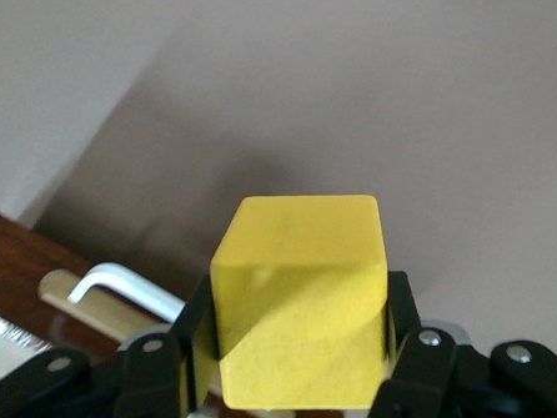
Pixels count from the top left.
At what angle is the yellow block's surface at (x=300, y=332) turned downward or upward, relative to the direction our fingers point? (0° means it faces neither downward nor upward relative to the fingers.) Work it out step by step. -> Normal (right, down, forward): [-0.12, 0.38, -0.92]
Fingers: [0.10, -0.29, 0.95]
Result: 5° downward.
